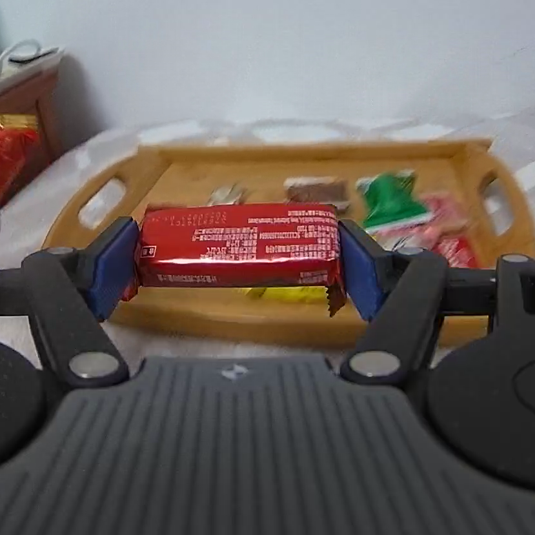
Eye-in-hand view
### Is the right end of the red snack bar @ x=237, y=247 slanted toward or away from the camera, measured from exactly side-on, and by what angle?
6 degrees toward

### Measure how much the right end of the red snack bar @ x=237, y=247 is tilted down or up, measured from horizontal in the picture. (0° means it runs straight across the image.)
1 degree up

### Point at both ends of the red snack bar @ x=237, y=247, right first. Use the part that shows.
x=338, y=243 and x=136, y=248

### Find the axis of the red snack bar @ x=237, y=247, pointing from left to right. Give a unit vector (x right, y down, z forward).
(1.00, -0.03, -0.04)

